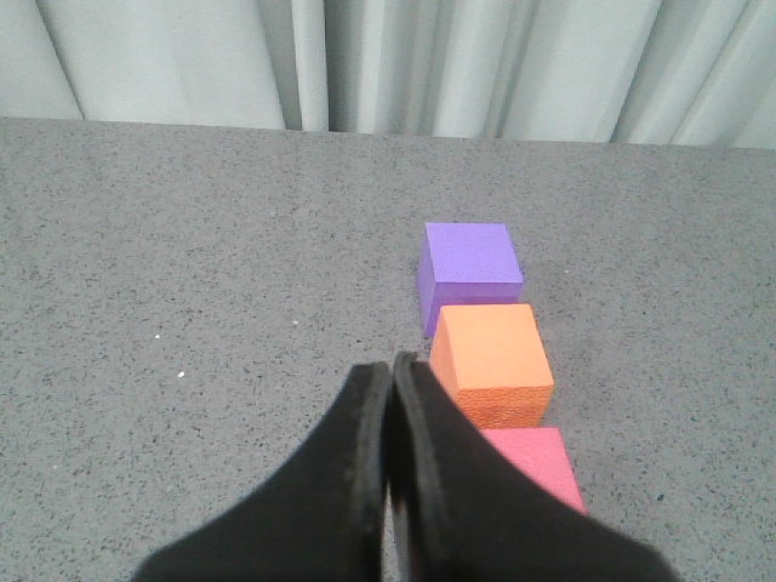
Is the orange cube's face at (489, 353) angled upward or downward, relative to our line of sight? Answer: up
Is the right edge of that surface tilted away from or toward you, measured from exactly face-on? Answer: away
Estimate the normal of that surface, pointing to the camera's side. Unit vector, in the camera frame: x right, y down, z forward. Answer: x=0.07, y=-0.67, z=-0.74
